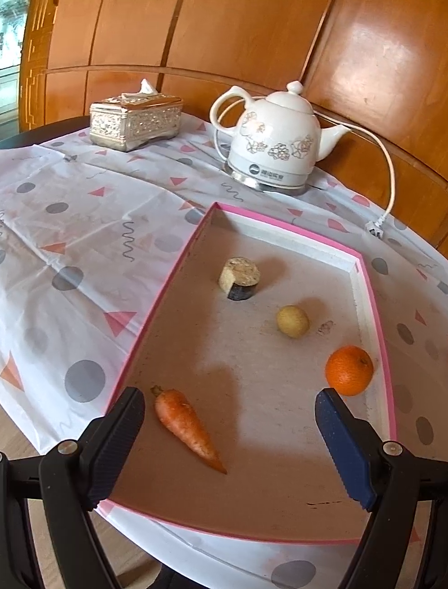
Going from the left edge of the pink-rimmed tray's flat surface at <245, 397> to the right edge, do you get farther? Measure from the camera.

yep

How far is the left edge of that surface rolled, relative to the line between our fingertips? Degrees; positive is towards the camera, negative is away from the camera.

13

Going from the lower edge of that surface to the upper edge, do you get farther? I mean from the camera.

yep

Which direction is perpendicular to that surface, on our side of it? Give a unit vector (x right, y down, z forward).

(0.22, -0.67, -0.71)

